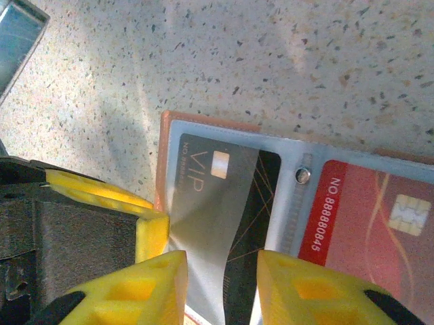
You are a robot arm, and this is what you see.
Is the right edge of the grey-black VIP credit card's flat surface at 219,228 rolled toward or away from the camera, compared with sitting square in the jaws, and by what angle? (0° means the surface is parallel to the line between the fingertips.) 34 deg toward the camera
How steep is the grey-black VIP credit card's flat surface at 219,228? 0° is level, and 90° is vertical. 2 deg
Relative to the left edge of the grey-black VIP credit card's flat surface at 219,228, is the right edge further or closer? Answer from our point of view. closer
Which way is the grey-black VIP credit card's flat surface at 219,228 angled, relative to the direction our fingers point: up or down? up
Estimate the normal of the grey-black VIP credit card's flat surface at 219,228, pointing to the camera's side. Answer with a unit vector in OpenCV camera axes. (-0.57, 0.03, -0.82)
